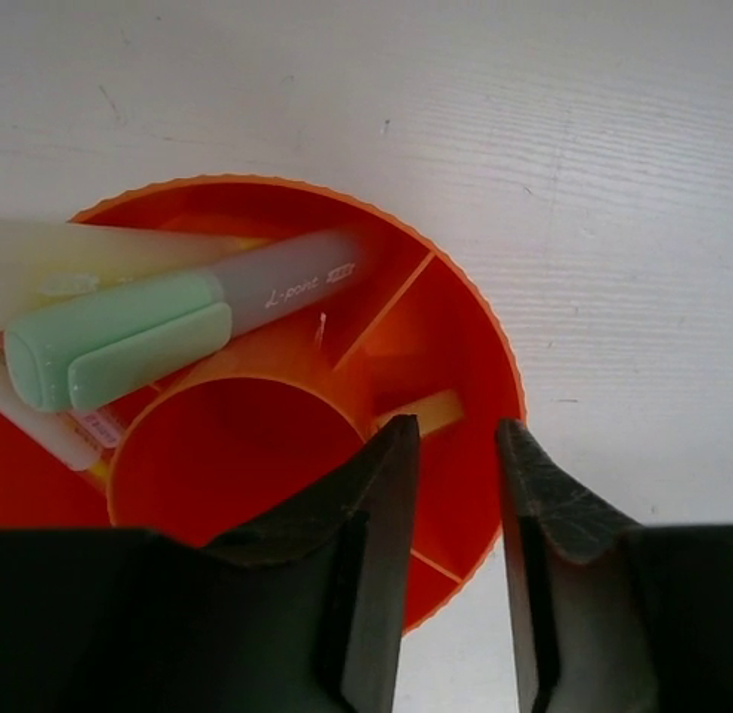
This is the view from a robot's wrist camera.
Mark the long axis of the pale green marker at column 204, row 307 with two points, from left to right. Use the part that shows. column 12, row 385 and column 360, row 244
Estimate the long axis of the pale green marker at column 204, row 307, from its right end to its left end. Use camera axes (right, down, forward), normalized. (-0.66, 0.42, -0.62)
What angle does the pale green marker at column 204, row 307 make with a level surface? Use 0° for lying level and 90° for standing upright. 44 deg
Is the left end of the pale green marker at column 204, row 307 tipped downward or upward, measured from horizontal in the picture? Downward
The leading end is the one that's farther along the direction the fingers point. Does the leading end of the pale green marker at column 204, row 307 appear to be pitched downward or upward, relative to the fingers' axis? Downward
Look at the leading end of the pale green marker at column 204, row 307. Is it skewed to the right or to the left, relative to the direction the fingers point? To the right
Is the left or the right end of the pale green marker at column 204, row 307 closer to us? The left end
